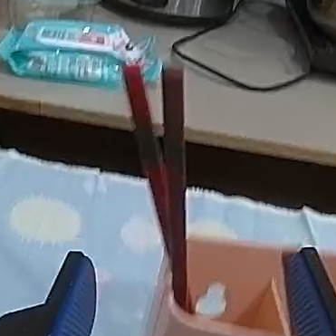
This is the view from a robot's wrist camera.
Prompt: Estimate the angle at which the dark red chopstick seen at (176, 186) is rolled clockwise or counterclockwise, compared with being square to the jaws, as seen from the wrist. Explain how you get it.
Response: Ends: lower (181, 309); upper (171, 63)
Axis, upper to lower (right, down, forward): [0.04, 0.82, 0.57]
Fingers: [0.03, -0.35, 0.94]
Result: CCW by 2 degrees

